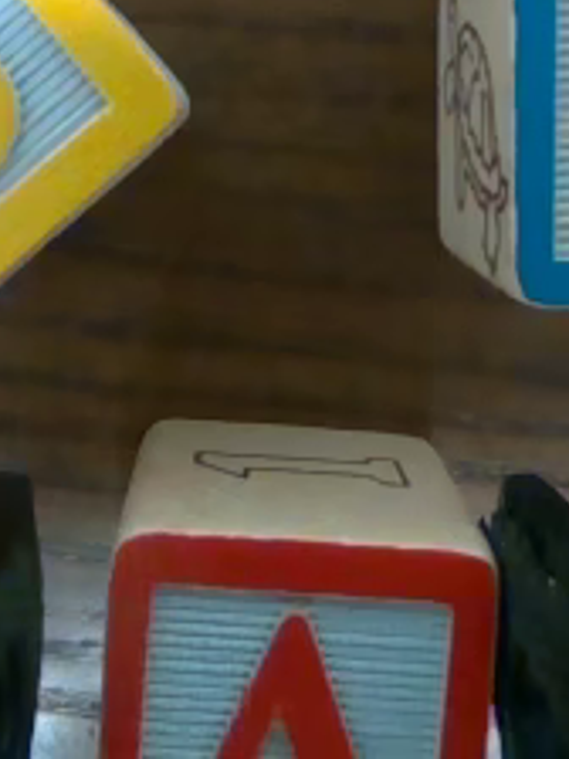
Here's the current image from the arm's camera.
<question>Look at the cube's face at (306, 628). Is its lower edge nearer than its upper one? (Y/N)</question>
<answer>N</answer>
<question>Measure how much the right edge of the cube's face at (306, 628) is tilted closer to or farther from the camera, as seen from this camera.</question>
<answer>farther from the camera by 2°</answer>
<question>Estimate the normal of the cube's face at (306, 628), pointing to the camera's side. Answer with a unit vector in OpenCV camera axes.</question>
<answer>x=0.02, y=0.20, z=-0.98</answer>
